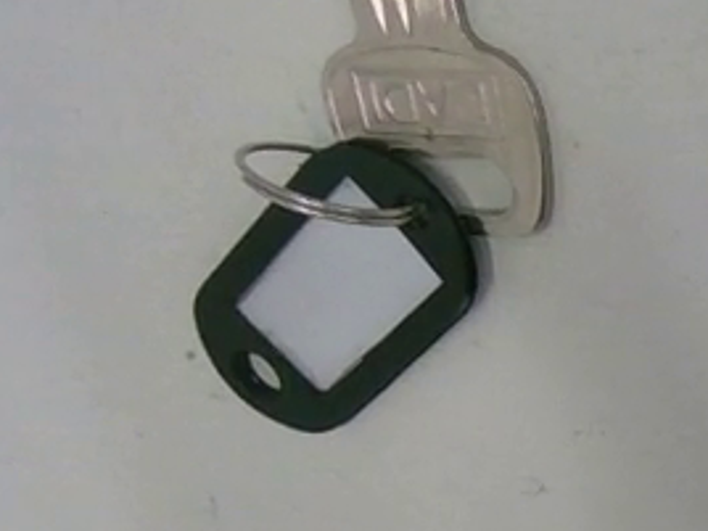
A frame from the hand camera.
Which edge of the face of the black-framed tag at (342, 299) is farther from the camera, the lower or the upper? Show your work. Normal (right, down, forward): (-0.63, 0.38, -0.68)
Result: Lower
